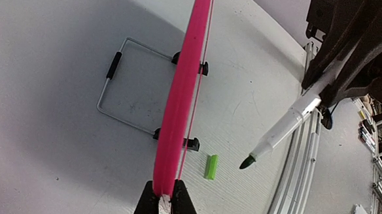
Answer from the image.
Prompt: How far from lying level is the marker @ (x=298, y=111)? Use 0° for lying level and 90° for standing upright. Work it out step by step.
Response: Ends: upper (x=350, y=46); lower (x=240, y=169)
Axis, lower to upper (right, down, forward): [0.78, -0.61, 0.15]
Up: [0.45, -0.38, -0.81]
Result: 28°

